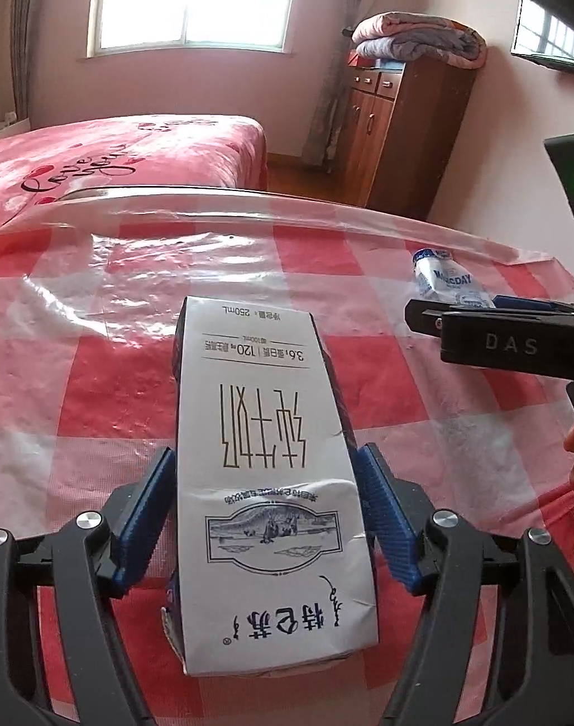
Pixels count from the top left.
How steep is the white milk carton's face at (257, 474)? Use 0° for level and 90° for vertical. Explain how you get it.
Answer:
Normal (right, down, forward): (0.28, -0.62, -0.74)
Up: (0.17, -0.62, -0.77)
Result: 6 degrees
